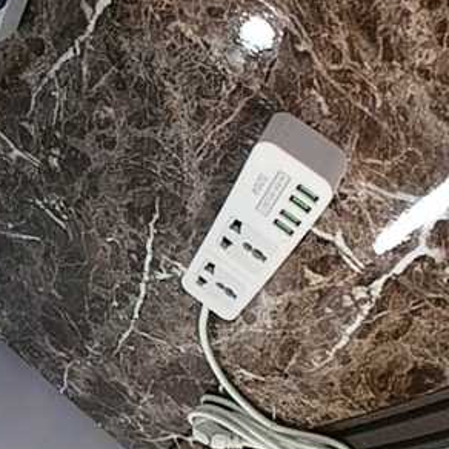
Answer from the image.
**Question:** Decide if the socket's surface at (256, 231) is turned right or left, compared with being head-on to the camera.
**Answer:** left

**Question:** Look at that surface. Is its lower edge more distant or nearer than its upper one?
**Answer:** more distant

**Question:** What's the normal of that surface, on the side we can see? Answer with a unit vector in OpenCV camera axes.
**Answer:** [-0.43, 0.61, -0.66]

